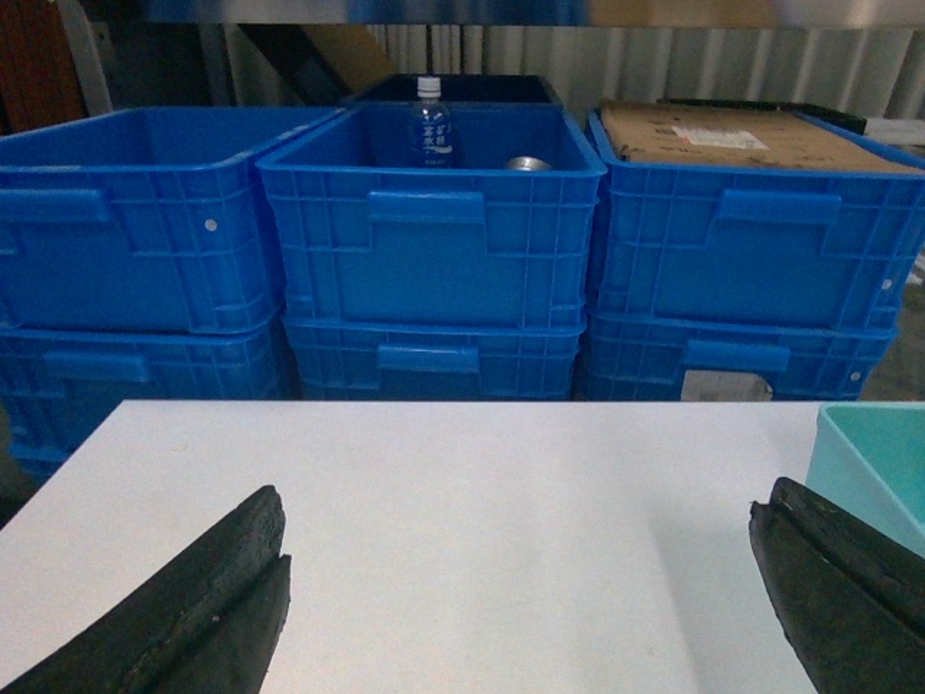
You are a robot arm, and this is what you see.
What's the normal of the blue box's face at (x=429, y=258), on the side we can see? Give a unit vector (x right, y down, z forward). (-0.07, 0.53, -0.85)
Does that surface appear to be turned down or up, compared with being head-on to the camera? Down.
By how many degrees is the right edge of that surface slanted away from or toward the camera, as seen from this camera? 7 degrees toward.
